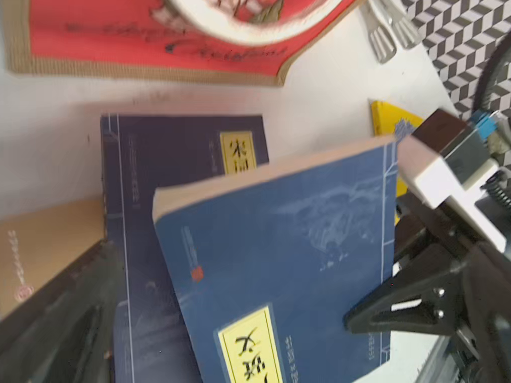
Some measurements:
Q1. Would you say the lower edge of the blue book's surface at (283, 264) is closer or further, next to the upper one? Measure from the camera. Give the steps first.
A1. Normal (right, down, forward): (0.31, 0.50, -0.81)
Result: Further

